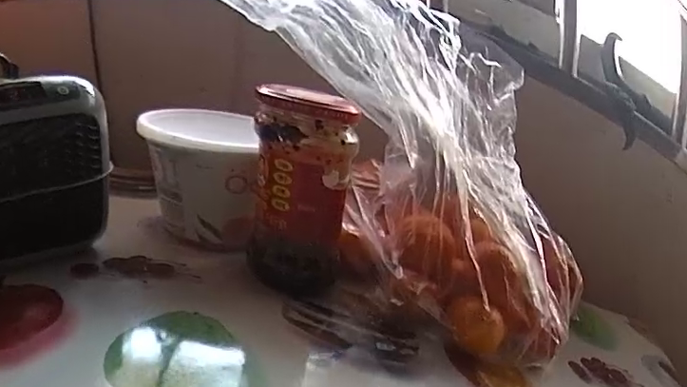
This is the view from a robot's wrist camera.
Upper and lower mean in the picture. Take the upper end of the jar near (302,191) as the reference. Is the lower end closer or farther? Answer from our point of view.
Farther.
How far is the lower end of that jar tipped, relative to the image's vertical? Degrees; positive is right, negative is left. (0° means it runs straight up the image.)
-7
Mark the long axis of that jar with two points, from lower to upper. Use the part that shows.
(287,293) and (311,89)
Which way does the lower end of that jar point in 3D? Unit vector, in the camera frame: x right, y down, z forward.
(-0.21, 0.93, 0.29)
